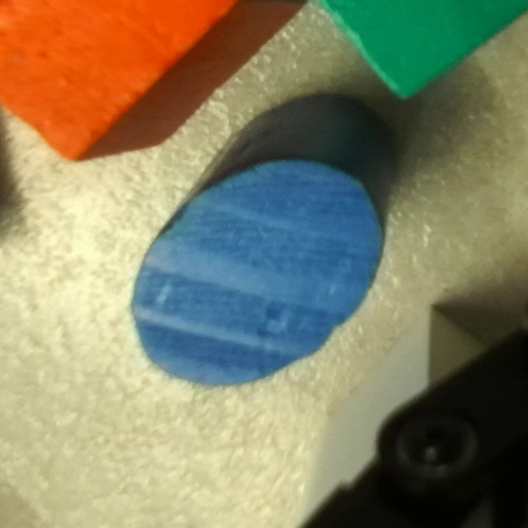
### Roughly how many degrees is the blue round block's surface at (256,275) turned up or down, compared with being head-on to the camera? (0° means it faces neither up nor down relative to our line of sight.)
Down by 22 degrees

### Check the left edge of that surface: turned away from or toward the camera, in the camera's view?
Away

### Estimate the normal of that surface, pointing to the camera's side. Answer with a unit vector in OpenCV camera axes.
(-0.17, 0.35, -0.92)

